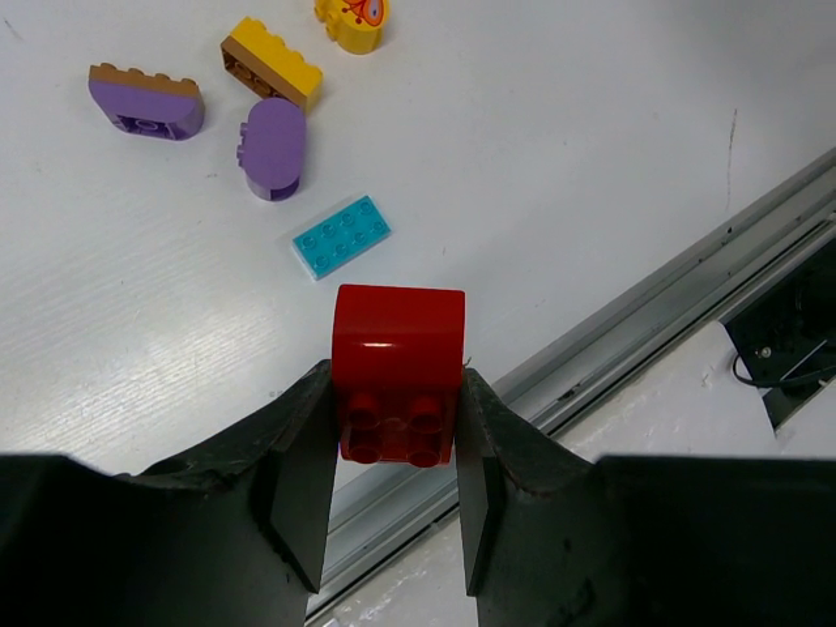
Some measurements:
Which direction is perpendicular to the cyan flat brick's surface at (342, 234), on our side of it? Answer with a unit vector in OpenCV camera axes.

x=0.25, y=-0.07, z=-0.97

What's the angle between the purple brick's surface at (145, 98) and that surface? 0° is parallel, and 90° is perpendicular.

1 deg

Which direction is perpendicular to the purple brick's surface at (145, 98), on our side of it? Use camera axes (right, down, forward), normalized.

x=0.26, y=-0.04, z=-0.96

